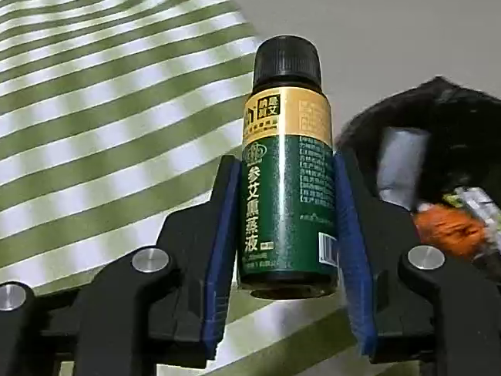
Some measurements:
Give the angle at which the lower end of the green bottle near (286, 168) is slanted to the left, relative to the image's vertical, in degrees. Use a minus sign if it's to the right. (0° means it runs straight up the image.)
1

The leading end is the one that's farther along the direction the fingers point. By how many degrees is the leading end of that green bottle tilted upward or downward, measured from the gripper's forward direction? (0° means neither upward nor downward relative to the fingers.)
up by 32°

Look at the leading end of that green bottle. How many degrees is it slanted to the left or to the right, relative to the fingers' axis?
right by 2°

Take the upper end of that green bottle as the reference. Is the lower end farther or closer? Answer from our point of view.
closer

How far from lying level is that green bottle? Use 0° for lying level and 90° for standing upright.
5°

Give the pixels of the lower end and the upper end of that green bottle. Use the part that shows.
(284, 299) and (289, 35)

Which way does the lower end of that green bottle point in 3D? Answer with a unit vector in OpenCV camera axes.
x=-0.06, y=0.89, z=-0.44

